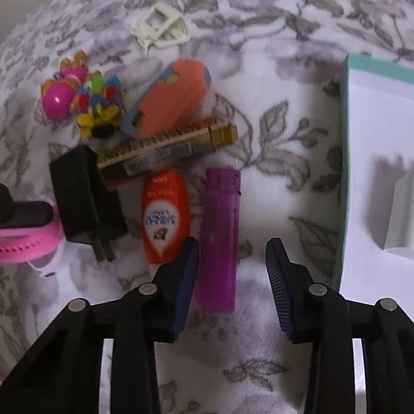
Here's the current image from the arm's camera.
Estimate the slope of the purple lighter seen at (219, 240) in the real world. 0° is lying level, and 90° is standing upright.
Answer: 0°
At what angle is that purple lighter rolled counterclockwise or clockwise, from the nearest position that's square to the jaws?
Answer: clockwise by 3°
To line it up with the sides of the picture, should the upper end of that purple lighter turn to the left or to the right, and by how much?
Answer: turn it to the left by 3°
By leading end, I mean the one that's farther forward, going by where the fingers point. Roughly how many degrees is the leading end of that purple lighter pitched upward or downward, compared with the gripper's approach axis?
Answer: upward by 57°
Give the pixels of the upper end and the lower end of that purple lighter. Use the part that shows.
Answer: (224, 167) and (215, 312)
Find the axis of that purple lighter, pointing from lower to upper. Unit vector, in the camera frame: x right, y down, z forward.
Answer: (0.08, -0.98, 0.20)
